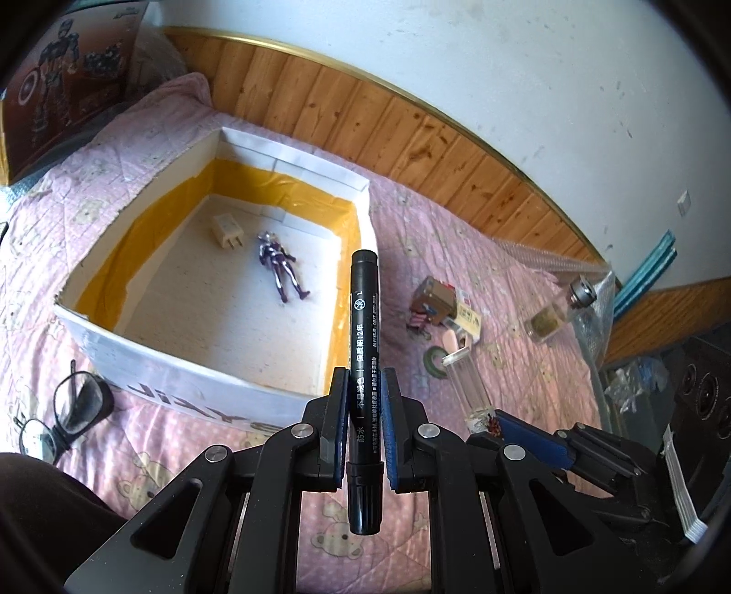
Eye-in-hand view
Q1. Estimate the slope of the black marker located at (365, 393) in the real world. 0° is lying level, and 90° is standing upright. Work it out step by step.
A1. Ends: upper (365, 249); lower (363, 535)
Axis, lower to upper (right, down, forward): x=0.00, y=-0.90, z=0.43
Up: x=0.45, y=-0.58, z=-0.68
Result: 13 deg.

